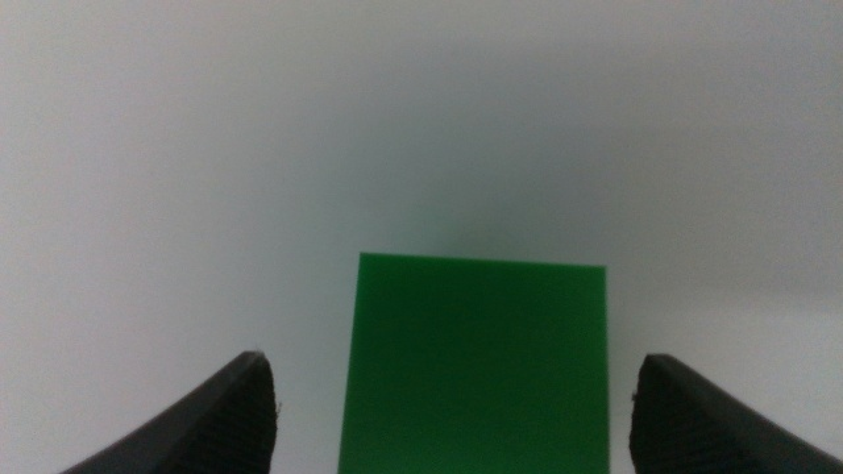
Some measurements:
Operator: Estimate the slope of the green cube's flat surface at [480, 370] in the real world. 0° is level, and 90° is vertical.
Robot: 5°
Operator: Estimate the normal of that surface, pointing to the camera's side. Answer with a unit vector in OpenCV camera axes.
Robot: [-0.02, -0.33, -0.94]
